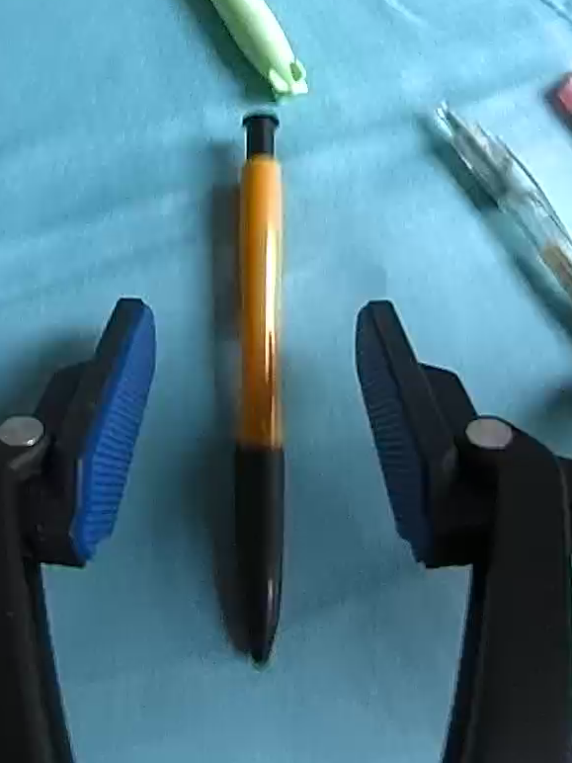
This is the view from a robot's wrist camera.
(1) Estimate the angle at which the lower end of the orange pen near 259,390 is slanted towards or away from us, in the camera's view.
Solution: 7° towards
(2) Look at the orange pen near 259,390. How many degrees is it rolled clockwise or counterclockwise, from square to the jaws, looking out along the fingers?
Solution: 0°
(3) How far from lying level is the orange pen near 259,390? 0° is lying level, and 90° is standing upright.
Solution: 3°
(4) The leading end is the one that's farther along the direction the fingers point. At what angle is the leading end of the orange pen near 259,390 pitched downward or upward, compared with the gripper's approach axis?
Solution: 48° up
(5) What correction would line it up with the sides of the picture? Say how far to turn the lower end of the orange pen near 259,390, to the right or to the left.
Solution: 0°
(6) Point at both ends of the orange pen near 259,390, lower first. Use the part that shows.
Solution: 260,661 and 259,113
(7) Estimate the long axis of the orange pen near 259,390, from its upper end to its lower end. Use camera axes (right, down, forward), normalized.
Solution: (0.01, 0.99, -0.11)
